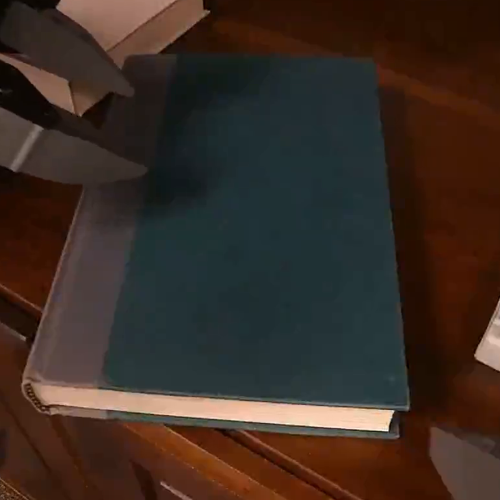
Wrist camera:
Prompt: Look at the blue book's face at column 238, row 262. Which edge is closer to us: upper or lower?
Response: lower

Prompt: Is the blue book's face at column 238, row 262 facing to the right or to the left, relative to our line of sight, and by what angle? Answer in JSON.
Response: {"direction": "left", "degrees": 1}

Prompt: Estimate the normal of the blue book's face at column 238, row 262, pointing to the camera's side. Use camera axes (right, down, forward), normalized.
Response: (-0.01, -0.64, -0.77)

